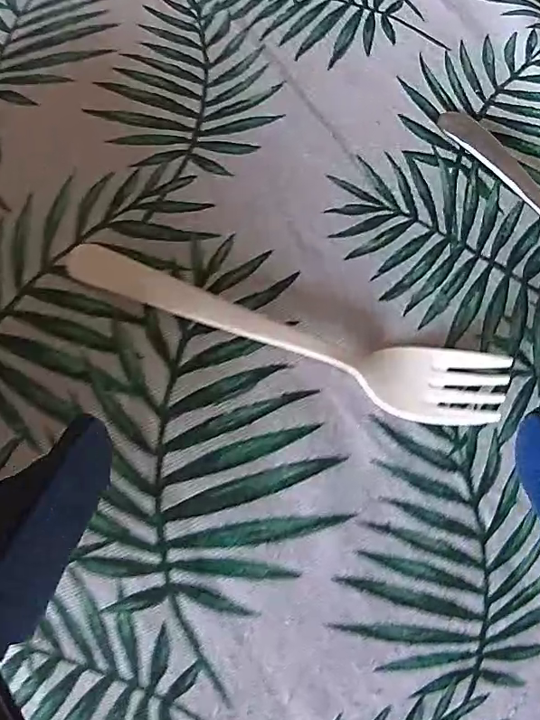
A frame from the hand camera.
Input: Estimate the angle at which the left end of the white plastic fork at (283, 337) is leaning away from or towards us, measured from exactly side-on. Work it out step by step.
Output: Ends: left (67, 254); right (501, 411)
Axis, right to left (right, down, forward): x=-0.94, y=-0.34, z=0.05
Result: 3° away.
